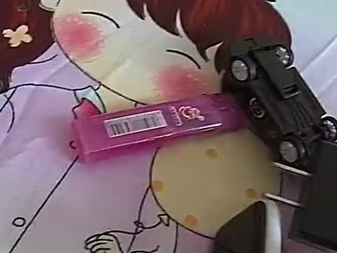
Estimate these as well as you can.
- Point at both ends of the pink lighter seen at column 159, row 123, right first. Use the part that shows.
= column 243, row 106 and column 76, row 142
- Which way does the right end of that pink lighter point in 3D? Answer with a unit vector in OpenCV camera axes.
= [0.87, -0.20, 0.45]
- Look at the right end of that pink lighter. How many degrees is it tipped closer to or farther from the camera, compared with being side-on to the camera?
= farther by 27°
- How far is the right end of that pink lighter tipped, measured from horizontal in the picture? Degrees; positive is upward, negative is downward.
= 12
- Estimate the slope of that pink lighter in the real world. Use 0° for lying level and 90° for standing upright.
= 2°
